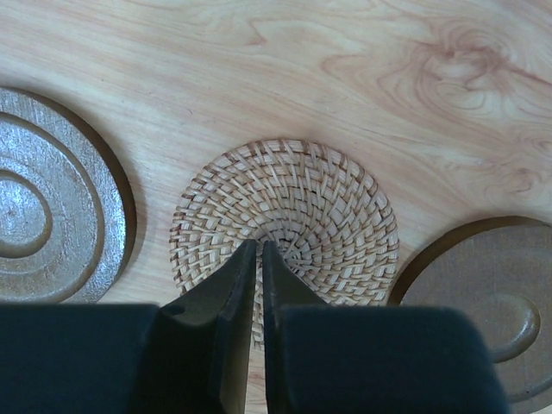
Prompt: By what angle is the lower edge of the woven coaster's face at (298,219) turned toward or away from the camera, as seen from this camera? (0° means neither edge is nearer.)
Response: 16° away from the camera

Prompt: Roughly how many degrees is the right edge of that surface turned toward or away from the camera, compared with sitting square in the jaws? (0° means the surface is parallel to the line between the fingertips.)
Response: 1° away from the camera

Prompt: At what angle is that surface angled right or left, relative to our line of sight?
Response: 5° right

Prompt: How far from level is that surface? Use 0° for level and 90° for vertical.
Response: 3°

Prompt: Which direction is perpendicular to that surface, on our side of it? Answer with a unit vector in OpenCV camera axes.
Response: x=0.03, y=0.23, z=-0.97

